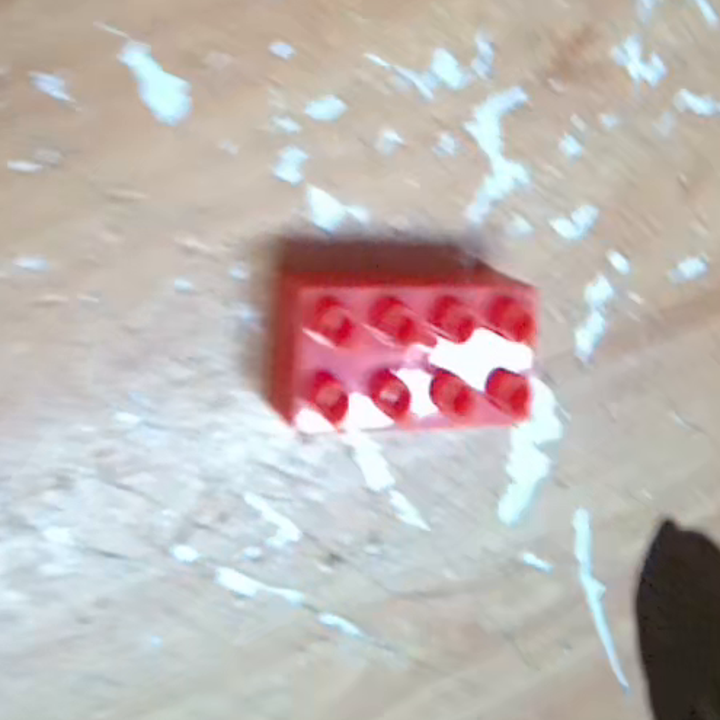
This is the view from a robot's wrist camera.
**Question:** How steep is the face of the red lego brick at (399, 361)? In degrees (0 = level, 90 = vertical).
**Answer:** 1 degree.

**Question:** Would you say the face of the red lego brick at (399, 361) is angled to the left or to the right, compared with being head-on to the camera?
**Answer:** Right.

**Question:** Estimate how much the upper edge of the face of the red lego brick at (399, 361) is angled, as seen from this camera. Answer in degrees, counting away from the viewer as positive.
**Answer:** -17

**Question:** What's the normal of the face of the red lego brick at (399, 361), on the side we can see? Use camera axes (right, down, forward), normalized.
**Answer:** x=0.46, y=0.26, z=-0.85

